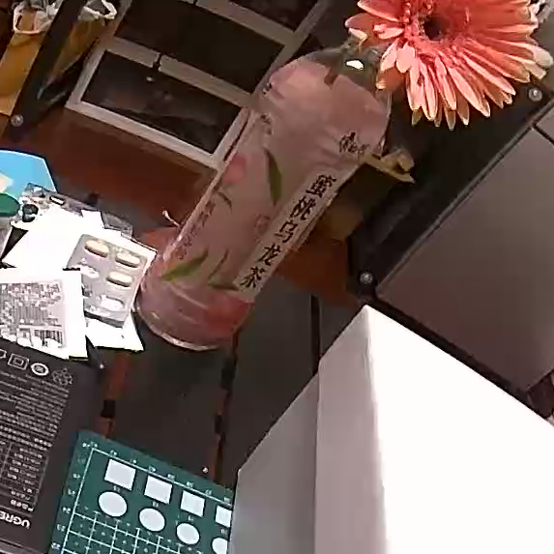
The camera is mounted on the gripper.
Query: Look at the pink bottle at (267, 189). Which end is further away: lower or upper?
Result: Lower
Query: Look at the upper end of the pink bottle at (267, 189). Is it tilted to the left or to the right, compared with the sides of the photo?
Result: Right
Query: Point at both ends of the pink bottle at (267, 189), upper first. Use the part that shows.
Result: (368, 45) and (173, 343)
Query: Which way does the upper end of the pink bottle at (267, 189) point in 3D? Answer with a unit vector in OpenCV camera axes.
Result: [0.49, -0.77, -0.41]
